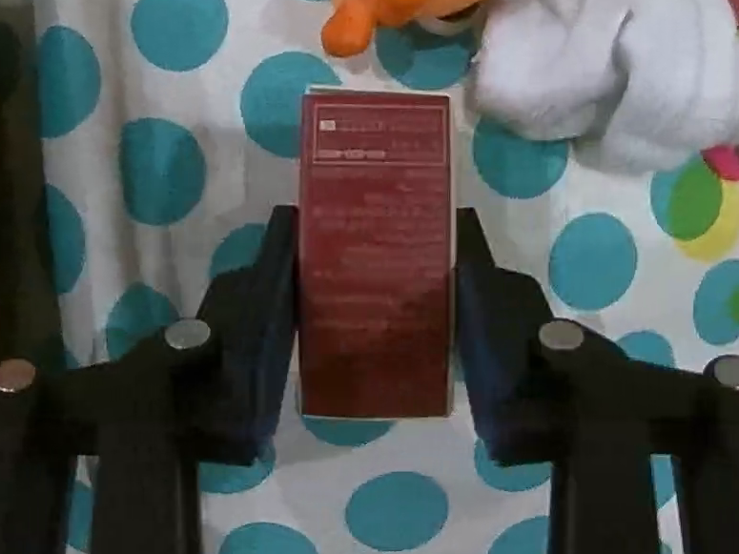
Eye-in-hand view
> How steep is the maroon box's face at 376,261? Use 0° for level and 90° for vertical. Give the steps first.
Normal (right, down, forward): x=-0.02, y=0.11, z=-0.99
Up: x=0.08, y=0.11, z=-0.99
Result: 6°
